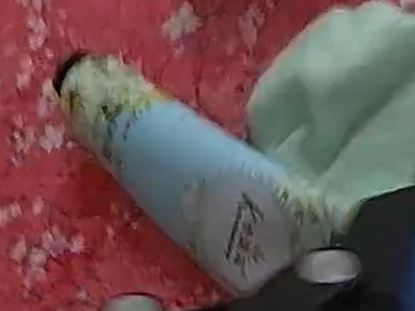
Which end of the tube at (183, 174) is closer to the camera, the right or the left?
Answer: Right.
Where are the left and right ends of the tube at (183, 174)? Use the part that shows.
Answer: (66, 62) and (312, 273)
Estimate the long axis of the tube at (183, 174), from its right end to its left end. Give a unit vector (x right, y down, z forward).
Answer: x=-0.63, y=-0.47, z=0.62
